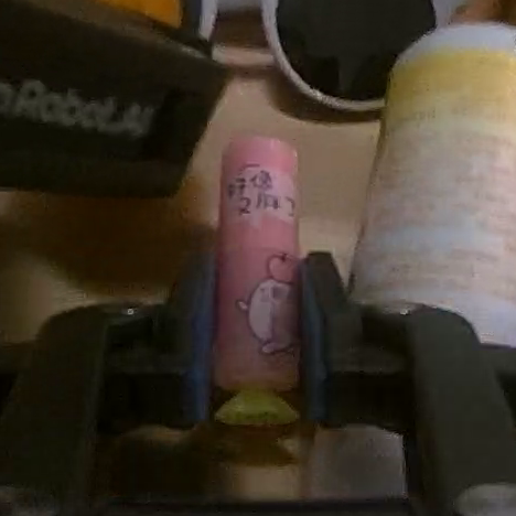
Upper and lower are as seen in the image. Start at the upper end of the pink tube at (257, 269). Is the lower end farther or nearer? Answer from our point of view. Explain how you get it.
Ends: lower (258, 401); upper (255, 137)
Axis, upper to lower (right, down, forward): (0.01, 0.81, -0.59)
Result: Nearer.
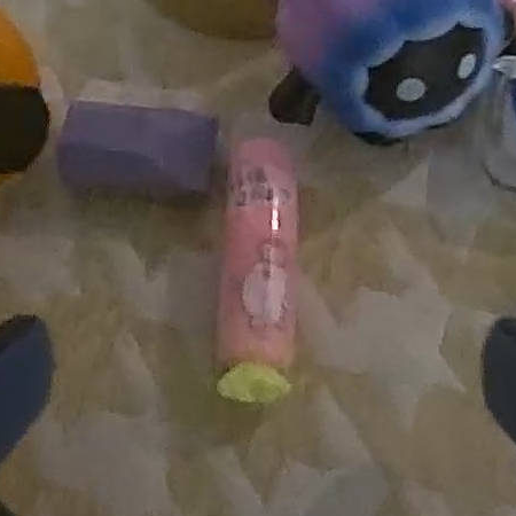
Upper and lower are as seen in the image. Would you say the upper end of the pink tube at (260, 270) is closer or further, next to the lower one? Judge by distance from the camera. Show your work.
Ends: upper (265, 138); lower (255, 403)
Axis, lower to upper (right, down, forward): (0.04, -0.92, 0.40)
Result: Further.
